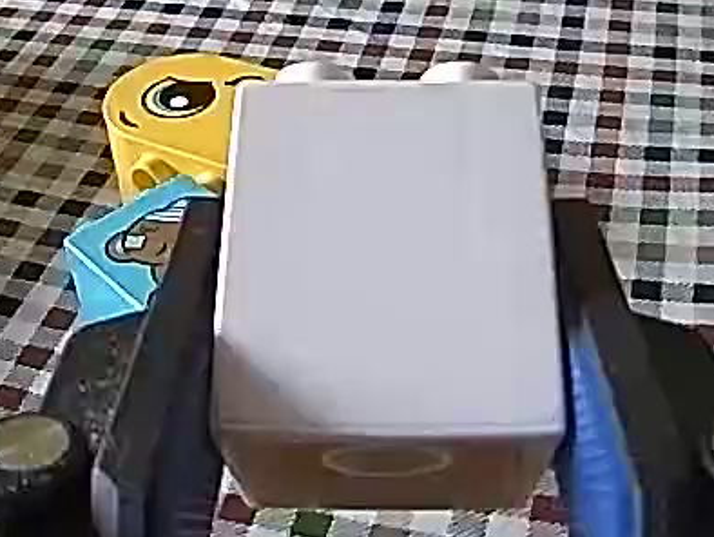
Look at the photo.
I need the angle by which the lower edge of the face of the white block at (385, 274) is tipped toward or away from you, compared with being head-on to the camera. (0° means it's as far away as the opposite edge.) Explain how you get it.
Normal (right, down, forward): [-0.03, -0.38, -0.92]
Result: 22° toward
